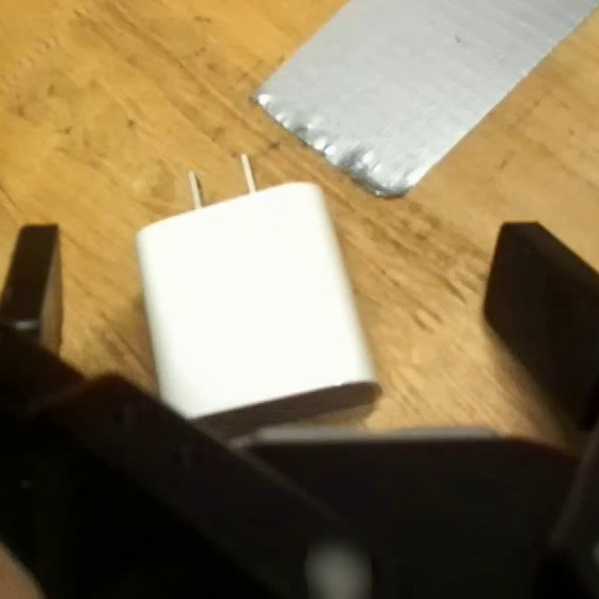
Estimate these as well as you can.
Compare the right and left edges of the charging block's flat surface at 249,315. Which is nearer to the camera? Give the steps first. Normal (right, down, forward): [-0.16, -0.27, -0.95]
Result: Right.
